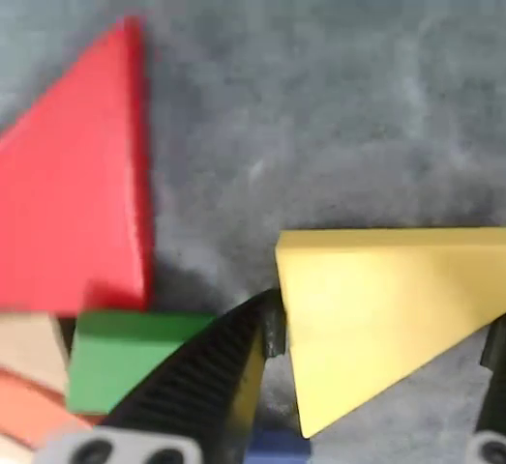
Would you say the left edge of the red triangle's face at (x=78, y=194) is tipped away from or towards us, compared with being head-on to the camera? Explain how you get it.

Normal (right, down, forward): [-0.12, 0.54, -0.83]
Result: Away from us.

